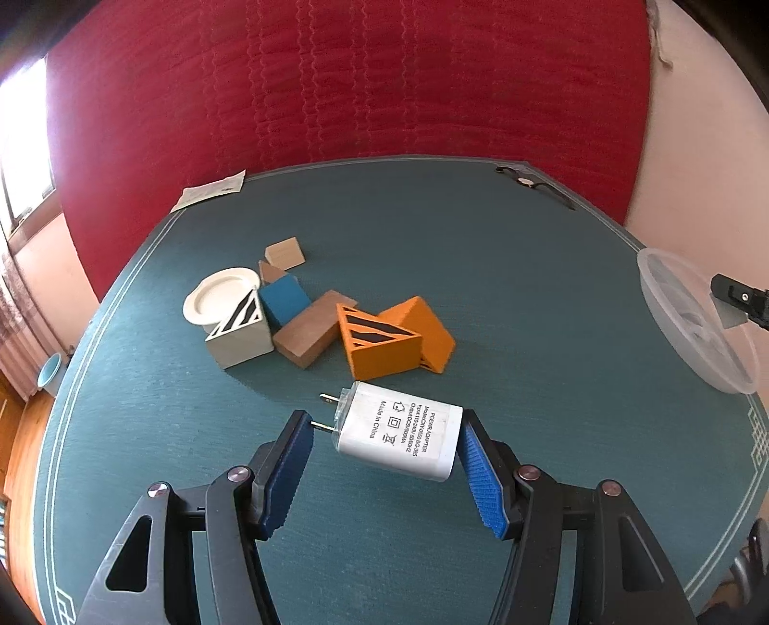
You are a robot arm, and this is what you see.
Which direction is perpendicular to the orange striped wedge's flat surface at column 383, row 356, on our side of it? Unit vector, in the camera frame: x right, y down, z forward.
[0.27, 0.64, -0.72]
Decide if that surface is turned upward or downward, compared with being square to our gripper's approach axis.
down
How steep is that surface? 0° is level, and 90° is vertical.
88°
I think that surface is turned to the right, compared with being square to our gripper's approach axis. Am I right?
yes
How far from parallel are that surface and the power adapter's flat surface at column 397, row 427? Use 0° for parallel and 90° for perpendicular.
80°
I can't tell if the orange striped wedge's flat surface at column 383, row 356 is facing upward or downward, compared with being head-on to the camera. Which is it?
down
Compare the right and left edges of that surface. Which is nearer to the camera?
left
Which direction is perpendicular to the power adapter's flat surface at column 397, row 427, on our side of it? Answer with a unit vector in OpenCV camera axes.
[0.01, -0.62, -0.78]
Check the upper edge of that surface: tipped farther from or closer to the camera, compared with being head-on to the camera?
farther
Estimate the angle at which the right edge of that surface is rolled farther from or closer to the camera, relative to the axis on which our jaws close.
0°
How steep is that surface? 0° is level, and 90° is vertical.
8°
